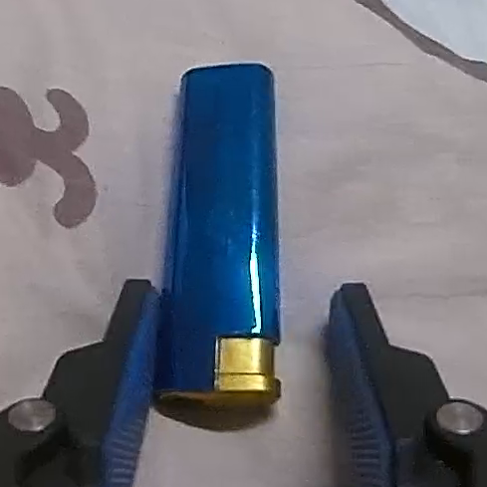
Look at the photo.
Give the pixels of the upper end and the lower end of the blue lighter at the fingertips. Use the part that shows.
(x=226, y=62) and (x=218, y=406)
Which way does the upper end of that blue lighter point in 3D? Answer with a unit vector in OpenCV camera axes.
(0.00, -0.87, 0.49)
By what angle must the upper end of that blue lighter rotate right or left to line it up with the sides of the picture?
turn it 1° left
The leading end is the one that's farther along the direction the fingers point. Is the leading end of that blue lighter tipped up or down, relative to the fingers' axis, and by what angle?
37° up
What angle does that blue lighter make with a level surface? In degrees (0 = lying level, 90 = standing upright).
4°
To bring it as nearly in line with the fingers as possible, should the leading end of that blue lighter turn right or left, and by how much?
turn it 1° left
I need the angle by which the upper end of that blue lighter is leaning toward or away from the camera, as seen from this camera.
33° away
